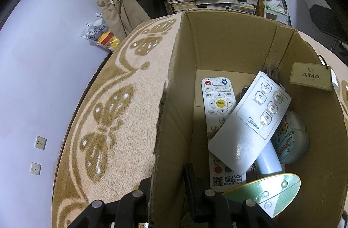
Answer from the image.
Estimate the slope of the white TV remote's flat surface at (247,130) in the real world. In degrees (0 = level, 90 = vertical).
18 deg

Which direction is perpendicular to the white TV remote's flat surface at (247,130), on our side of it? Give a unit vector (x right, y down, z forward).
[-0.37, -0.17, -0.92]

